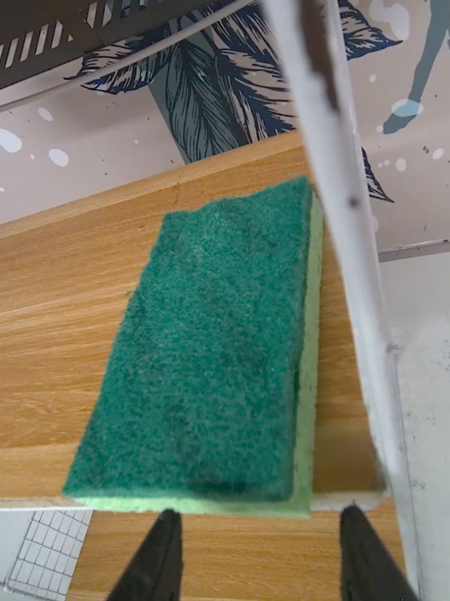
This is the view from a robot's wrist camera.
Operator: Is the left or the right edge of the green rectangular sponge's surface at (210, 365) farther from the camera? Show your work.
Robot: Normal (right, down, forward): x=-0.41, y=-0.61, z=-0.68
Result: Left.
